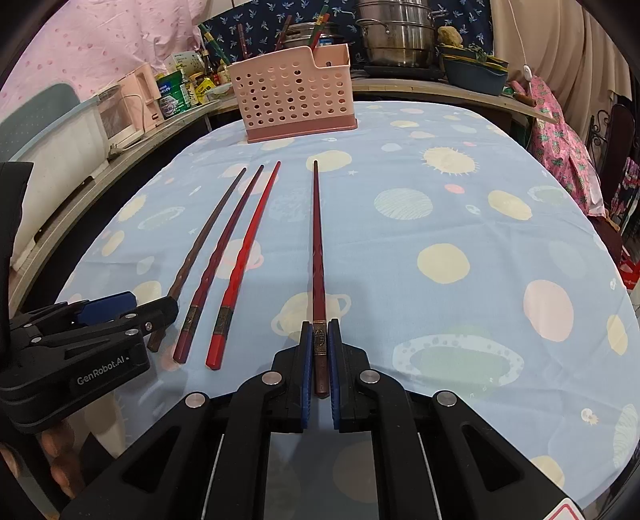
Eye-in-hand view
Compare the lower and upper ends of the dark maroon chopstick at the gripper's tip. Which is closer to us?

lower

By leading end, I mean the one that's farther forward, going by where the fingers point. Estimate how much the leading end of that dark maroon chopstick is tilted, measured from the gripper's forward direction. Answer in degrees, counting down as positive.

-32

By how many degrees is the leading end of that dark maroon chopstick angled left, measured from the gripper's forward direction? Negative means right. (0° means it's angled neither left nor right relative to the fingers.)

2

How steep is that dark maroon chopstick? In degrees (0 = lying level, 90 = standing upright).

2°

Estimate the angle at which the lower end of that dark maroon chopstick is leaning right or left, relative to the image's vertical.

right by 2°

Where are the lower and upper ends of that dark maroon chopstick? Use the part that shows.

(322, 398) and (315, 160)

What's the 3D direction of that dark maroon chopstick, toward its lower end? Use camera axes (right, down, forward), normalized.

(0.03, 0.70, -0.71)

